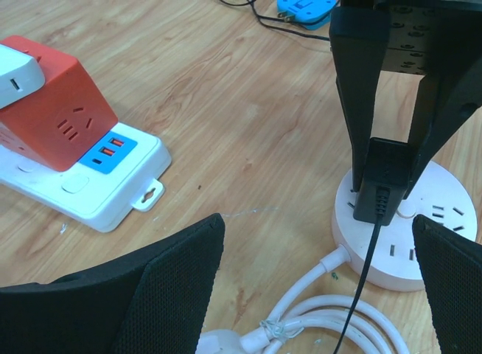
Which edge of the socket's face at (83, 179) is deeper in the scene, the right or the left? left
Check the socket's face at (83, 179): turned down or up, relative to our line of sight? up
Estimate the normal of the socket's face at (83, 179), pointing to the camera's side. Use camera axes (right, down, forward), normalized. [-0.14, -0.54, -0.83]
